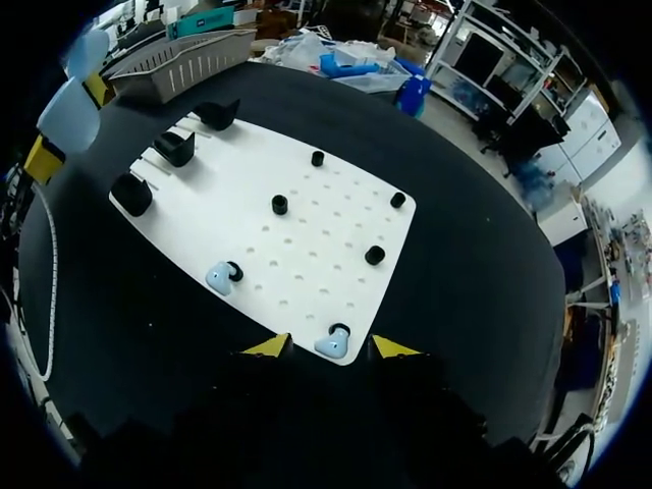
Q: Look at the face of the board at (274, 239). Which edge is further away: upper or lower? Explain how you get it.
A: Normal (right, down, forward): (0.15, -0.39, -0.91)
Result: upper
